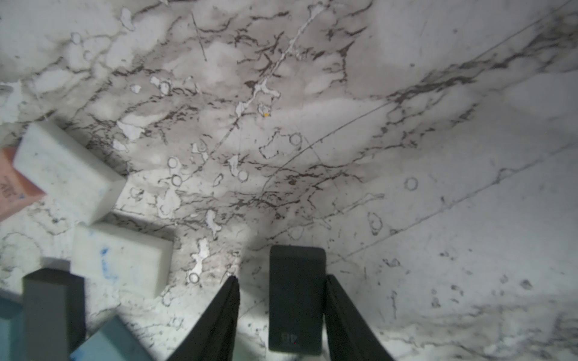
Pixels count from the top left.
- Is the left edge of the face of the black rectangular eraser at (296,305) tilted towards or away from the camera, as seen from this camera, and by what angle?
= Towards by 3 degrees
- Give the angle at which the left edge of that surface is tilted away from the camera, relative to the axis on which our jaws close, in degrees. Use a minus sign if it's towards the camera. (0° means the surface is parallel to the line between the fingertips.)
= 1
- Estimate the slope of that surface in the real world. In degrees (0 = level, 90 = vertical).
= 8 degrees
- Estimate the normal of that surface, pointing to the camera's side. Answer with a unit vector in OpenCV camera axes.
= [0.01, 0.02, -1.00]
